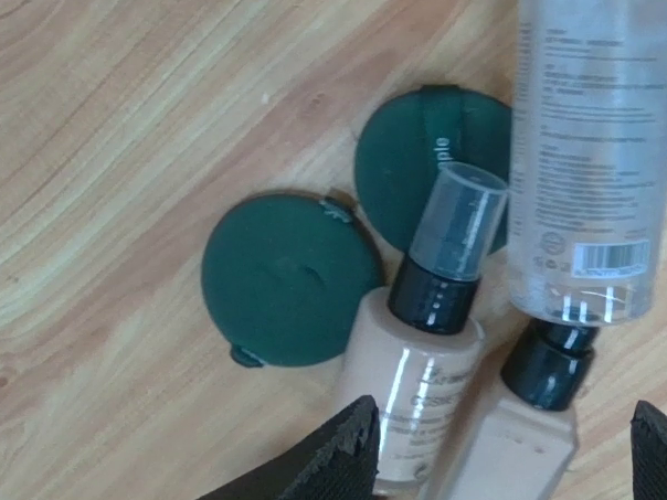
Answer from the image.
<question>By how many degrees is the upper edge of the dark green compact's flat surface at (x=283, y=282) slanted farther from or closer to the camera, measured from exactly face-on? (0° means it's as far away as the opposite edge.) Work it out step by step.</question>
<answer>Normal (right, down, forward): (-0.16, 0.23, -0.96)
Result: Closer by 16 degrees.</answer>
